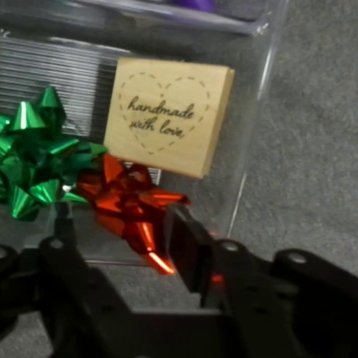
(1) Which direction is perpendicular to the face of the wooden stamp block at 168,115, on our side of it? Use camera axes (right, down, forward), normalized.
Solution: (-0.21, 0.12, -0.97)
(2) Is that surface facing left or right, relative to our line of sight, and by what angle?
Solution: 14° left
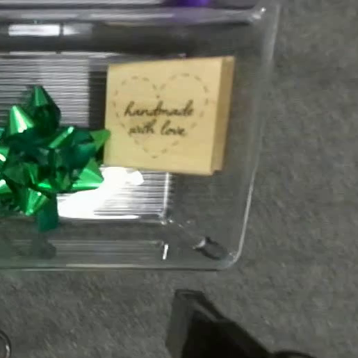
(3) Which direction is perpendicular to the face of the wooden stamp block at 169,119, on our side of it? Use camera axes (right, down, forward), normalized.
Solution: (-0.25, 0.19, -0.95)
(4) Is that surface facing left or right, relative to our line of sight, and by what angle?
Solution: 16° left
